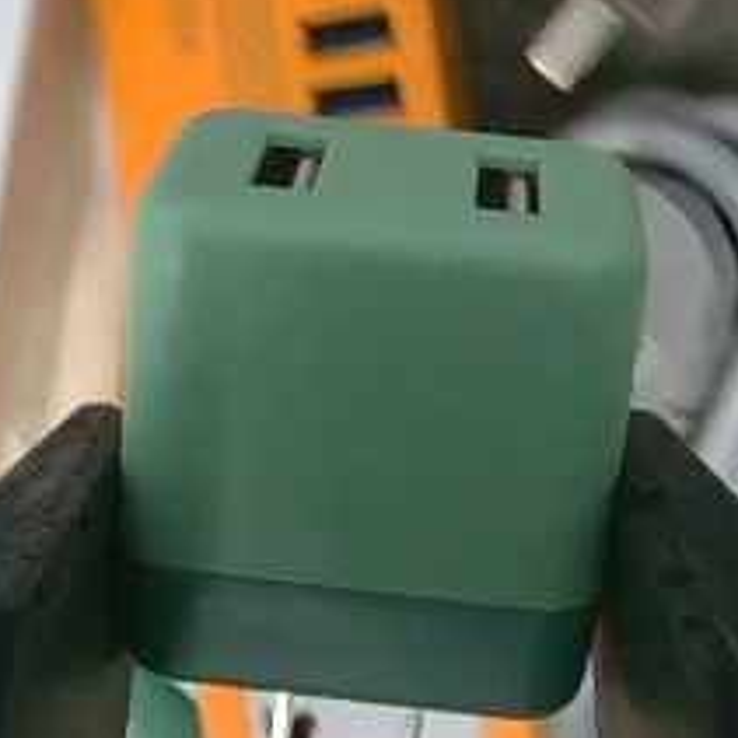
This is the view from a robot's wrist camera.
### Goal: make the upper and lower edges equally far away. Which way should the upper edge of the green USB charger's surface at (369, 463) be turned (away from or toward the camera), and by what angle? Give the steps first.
Normal (right, down, forward): (-0.08, 0.41, -0.91)
Result: Turn it away from the camera by 28 degrees

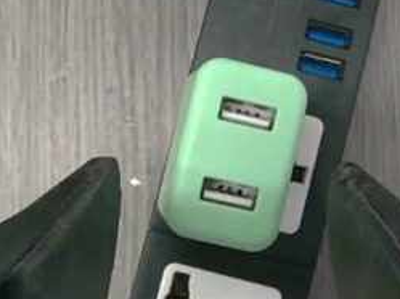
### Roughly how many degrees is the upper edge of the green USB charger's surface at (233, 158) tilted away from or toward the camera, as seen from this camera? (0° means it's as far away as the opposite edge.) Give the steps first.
Normal (right, down, forward): (0.04, 0.01, -1.00)
Result: Toward by 1 degree

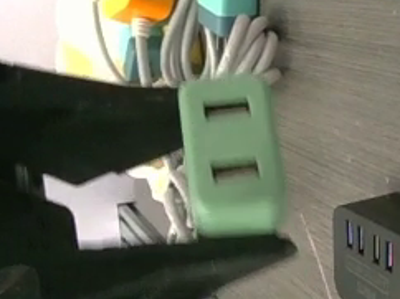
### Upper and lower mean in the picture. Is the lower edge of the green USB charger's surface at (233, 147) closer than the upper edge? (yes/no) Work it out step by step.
Normal (right, down, forward): (-0.08, -0.35, -0.93)
Result: Yes

